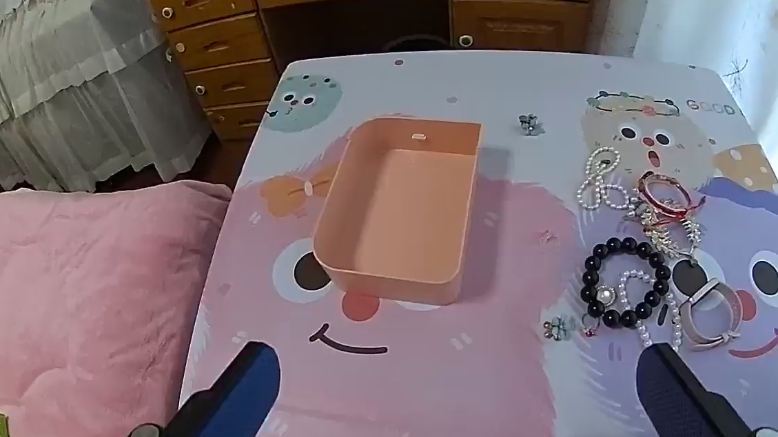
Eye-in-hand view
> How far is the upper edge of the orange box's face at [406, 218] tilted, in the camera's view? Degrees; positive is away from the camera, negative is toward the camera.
34
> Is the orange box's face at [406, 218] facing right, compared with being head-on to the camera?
no
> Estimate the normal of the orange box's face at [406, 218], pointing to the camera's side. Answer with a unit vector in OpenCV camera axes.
(-0.15, -0.55, -0.82)
